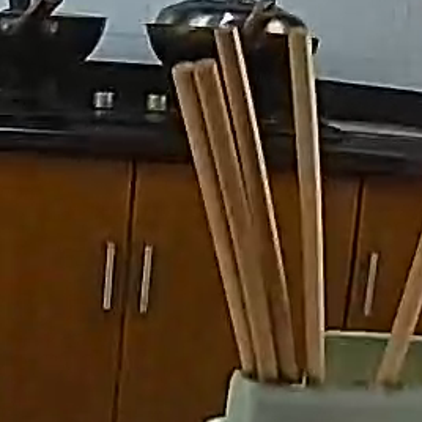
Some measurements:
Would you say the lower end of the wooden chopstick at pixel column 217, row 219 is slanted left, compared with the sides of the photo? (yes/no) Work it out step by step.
Ends: lower column 251, row 376; upper column 180, row 64
Result: No.
